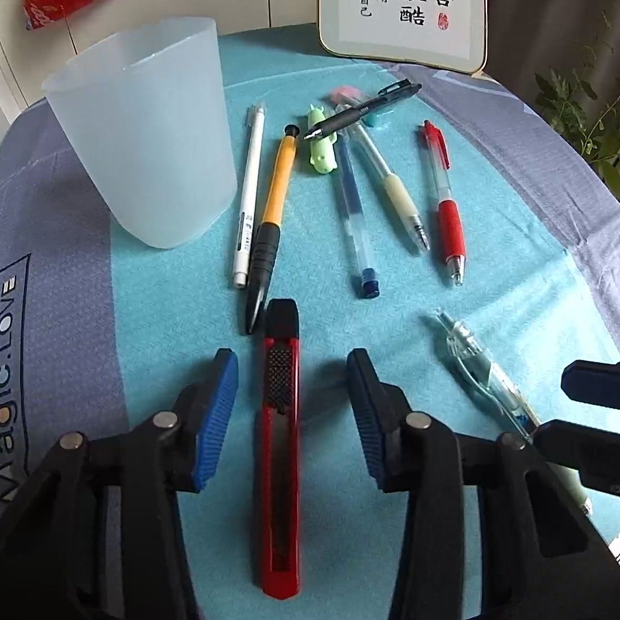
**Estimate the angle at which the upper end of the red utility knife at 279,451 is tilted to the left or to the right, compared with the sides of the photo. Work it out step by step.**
Ends: upper 282,299; lower 278,599
Result: Right by 1 degree.

